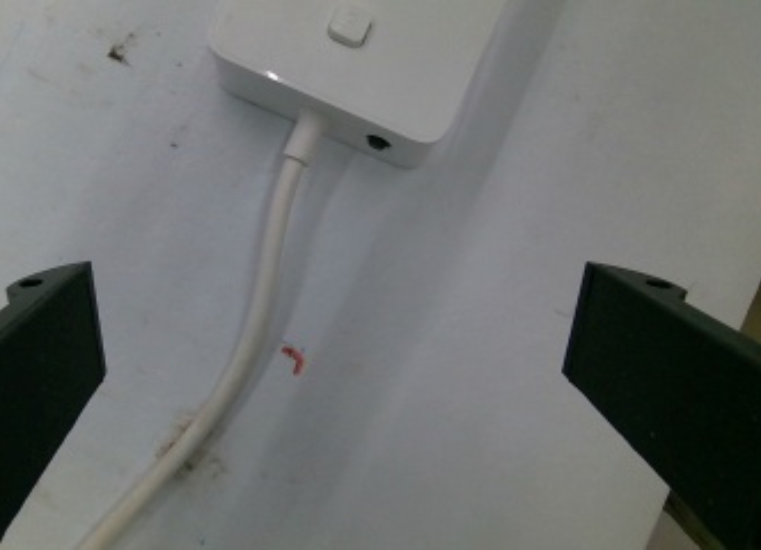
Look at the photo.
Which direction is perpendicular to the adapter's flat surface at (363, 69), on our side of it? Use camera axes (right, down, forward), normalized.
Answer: [0.17, -0.05, -0.98]
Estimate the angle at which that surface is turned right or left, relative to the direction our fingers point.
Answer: left by 1 deg
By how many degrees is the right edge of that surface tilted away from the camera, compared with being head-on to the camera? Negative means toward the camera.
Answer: 8
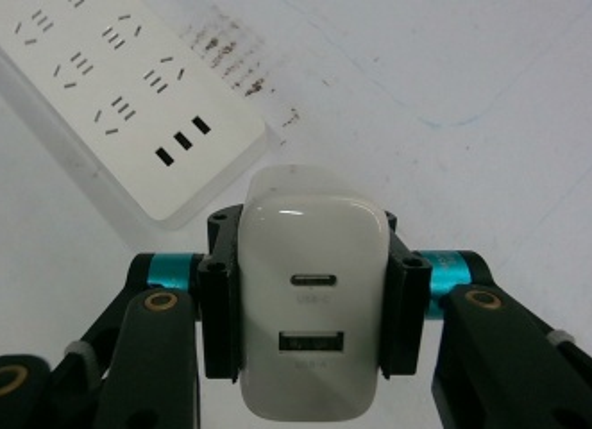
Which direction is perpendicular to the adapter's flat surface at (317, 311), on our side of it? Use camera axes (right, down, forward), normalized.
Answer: [0.08, 0.24, -0.97]
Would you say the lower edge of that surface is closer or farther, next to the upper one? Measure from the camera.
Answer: farther
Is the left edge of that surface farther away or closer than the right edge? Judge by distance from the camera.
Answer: closer
